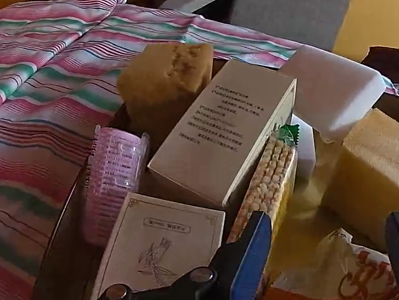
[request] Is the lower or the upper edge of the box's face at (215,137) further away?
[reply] the upper edge
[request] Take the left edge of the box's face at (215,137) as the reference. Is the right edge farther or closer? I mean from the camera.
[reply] closer
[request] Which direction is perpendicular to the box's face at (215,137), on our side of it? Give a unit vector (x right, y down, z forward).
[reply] x=-0.19, y=-0.53, z=-0.82
